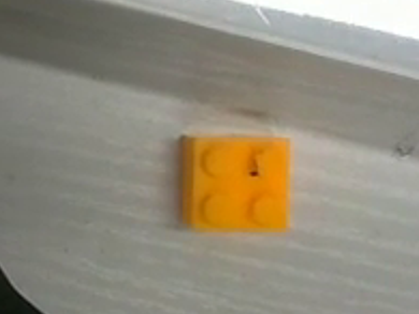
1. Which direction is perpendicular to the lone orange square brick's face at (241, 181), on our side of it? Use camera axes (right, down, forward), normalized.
(0.20, 0.09, -0.98)
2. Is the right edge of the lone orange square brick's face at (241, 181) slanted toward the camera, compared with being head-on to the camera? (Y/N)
N
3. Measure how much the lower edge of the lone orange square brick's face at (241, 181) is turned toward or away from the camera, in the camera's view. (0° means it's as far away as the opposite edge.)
away from the camera by 7°
